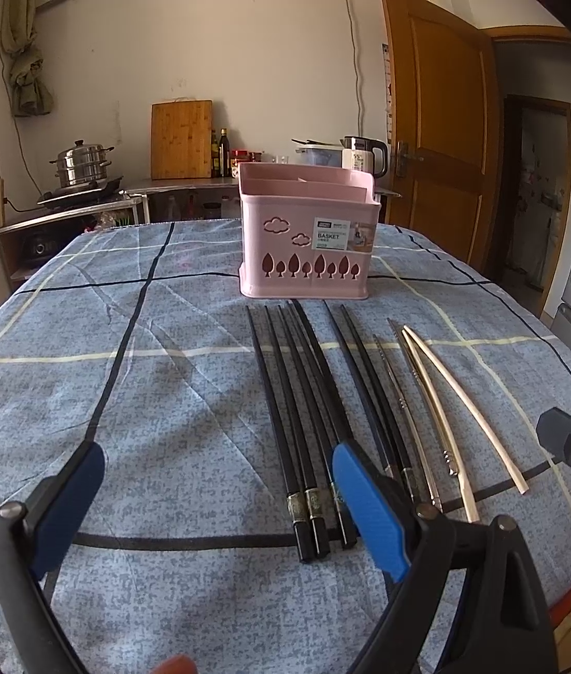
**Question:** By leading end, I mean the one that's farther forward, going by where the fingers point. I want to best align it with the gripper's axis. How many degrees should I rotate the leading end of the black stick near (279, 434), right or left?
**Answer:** Turn it right by 3 degrees.

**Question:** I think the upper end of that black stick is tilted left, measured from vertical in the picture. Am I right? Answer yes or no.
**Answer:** Yes.

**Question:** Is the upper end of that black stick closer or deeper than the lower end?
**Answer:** Deeper.

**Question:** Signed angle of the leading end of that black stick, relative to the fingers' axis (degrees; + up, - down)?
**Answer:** 21

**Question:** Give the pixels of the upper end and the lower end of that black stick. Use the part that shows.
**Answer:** (245, 307) and (308, 561)

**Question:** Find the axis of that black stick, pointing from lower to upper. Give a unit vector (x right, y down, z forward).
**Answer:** x=-0.23, y=-0.55, z=0.80

